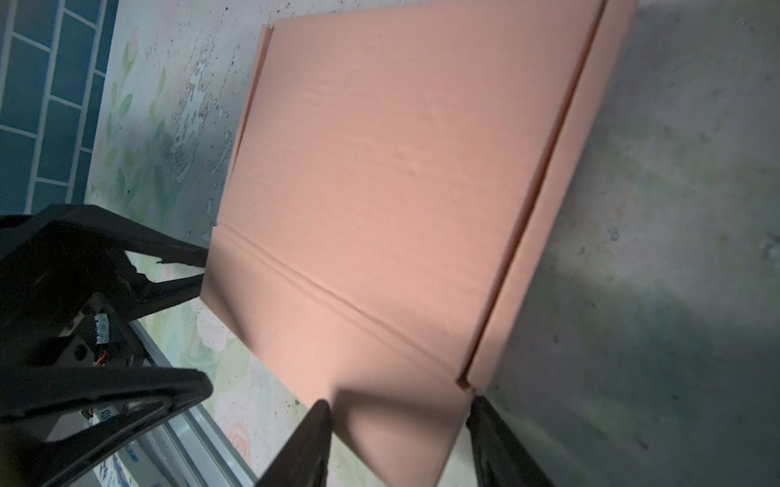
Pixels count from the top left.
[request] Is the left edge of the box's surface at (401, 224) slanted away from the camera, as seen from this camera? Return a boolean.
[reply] true
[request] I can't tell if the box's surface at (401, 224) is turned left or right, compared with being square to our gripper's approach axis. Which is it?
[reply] left
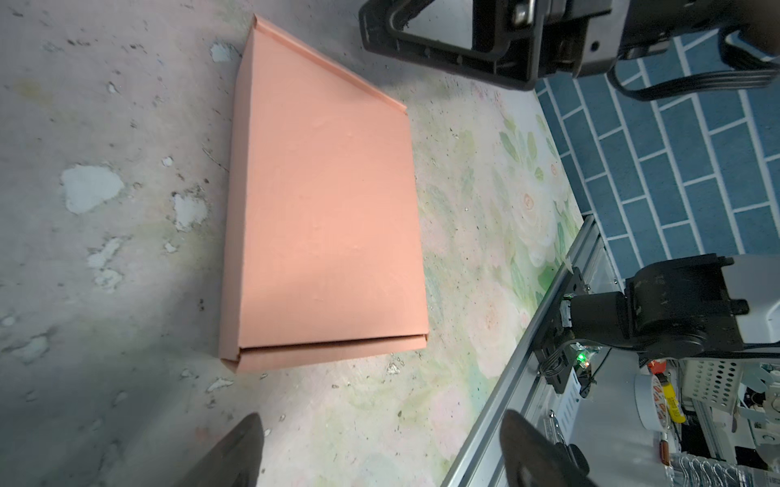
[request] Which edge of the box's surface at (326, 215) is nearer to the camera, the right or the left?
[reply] left
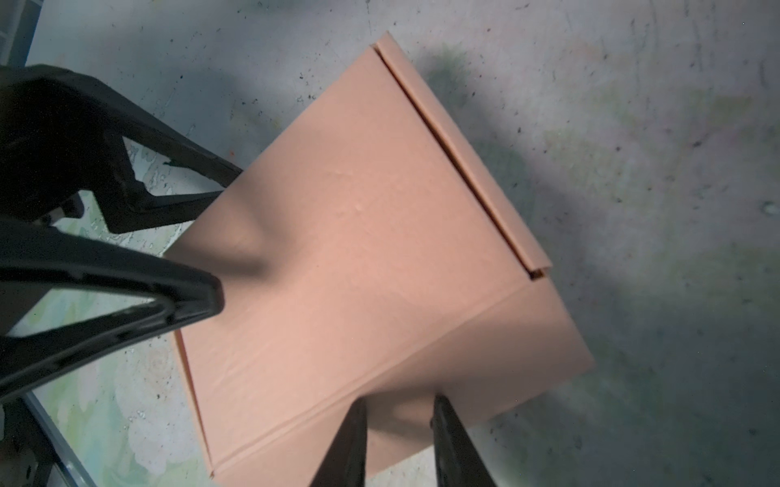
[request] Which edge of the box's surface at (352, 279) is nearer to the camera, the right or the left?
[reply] right
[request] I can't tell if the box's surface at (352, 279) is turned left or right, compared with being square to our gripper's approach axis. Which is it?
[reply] left
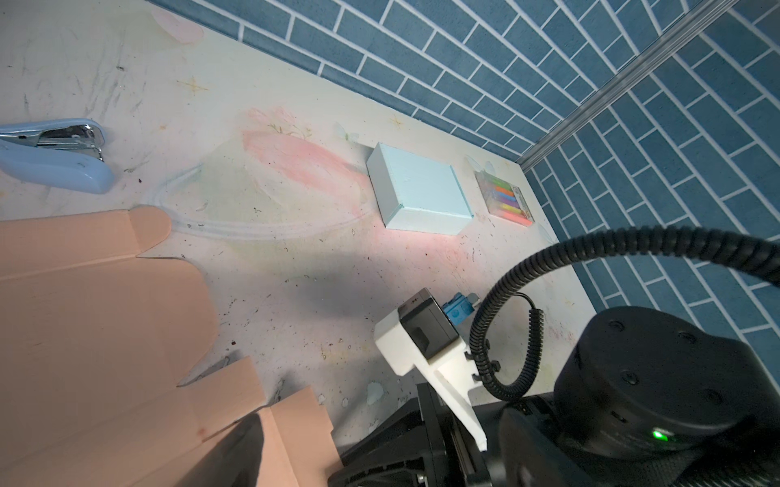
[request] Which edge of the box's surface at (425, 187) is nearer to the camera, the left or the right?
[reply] left
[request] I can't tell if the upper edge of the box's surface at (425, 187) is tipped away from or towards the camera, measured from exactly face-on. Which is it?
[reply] away
